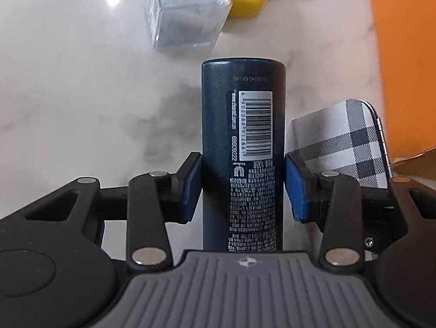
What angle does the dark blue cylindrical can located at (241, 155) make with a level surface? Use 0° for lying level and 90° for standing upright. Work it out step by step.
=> Ends: lower (242, 252); upper (241, 57)
Axis, upper to lower (right, down, forward): [0.00, 1.00, 0.08]
Up: [0.25, -0.23, -0.94]
Result: 18 degrees.
